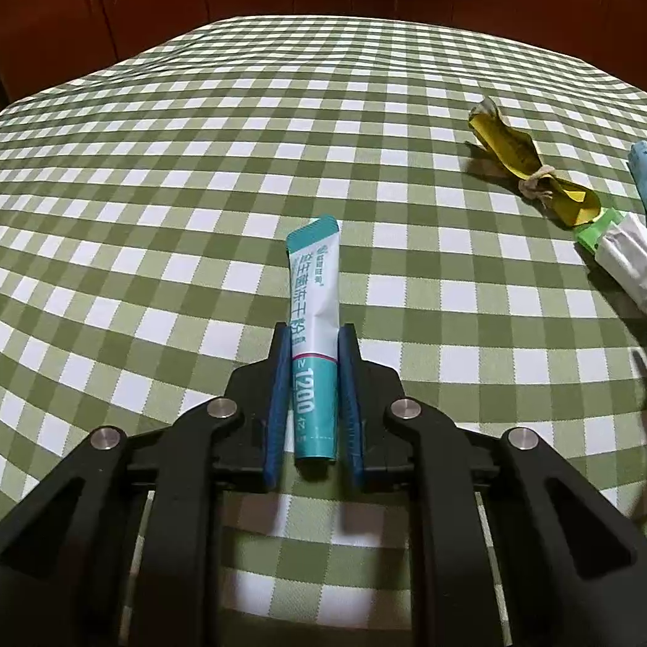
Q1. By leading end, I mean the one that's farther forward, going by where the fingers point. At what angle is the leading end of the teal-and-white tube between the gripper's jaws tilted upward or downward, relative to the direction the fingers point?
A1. up by 34°

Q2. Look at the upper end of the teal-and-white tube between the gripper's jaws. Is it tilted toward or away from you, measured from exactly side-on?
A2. away

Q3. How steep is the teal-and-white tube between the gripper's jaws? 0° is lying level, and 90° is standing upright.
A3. 0°

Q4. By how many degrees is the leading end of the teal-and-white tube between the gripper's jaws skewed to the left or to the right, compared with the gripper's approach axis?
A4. left by 1°

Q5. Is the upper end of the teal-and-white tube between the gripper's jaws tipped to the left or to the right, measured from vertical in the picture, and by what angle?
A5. left by 1°

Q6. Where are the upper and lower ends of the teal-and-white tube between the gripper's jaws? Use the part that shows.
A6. <311, 216> and <317, 459>

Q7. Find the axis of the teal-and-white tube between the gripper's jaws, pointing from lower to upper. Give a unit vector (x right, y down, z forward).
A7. [-0.03, -0.88, 0.48]

